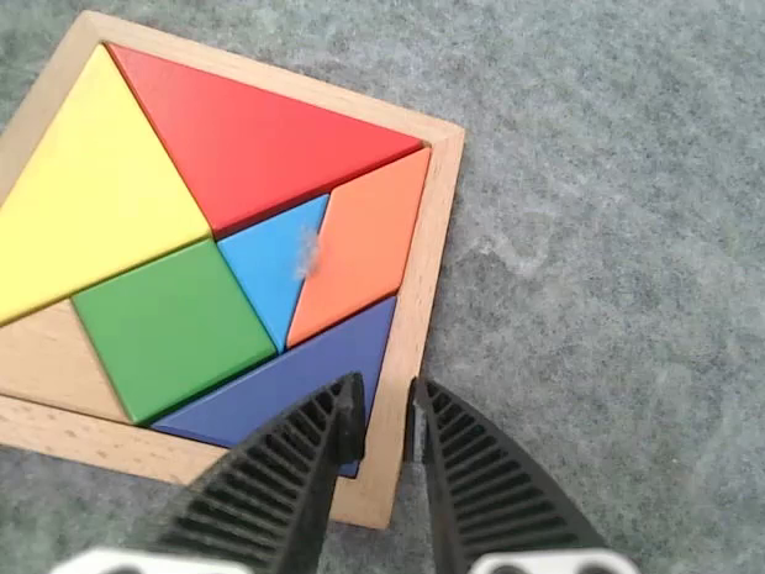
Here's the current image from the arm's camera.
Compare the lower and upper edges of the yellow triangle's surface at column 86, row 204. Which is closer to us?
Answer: Lower.
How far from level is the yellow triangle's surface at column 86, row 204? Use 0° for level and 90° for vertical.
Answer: 6°.
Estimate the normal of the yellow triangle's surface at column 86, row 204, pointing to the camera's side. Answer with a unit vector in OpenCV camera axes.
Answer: [0.17, -0.46, -0.87]
